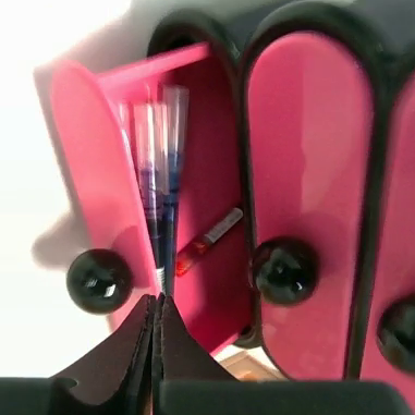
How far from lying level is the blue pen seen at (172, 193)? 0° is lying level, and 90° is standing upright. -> 1 deg
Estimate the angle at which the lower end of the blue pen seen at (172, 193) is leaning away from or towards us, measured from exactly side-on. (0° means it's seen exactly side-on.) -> away from us by 19 deg
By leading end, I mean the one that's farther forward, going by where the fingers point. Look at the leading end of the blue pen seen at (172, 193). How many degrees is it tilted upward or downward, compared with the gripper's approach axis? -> upward by 66 deg
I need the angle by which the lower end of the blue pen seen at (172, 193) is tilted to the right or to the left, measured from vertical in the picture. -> to the left by 3 deg
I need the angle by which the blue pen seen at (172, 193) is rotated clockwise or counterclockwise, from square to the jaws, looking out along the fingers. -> clockwise by 3 deg
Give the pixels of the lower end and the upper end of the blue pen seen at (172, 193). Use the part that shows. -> (167, 294) and (178, 86)
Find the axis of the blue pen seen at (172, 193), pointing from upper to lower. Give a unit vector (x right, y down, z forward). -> [-0.08, 0.94, 0.34]
